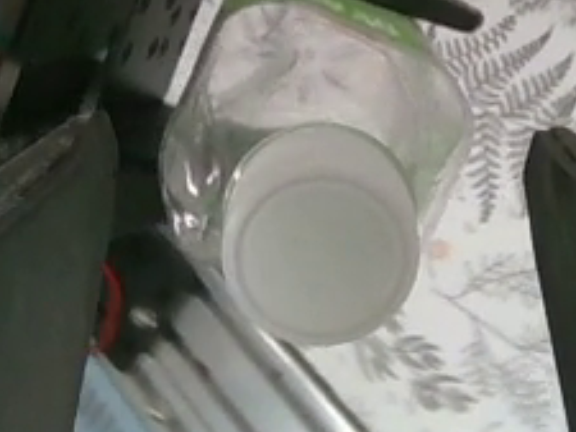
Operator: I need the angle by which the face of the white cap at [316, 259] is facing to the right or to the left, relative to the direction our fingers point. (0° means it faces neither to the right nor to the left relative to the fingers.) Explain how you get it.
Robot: Normal (right, down, forward): x=0.02, y=0.35, z=-0.94
Fingers: x=0.03, y=-0.88, z=0.48
Result: 5 deg right
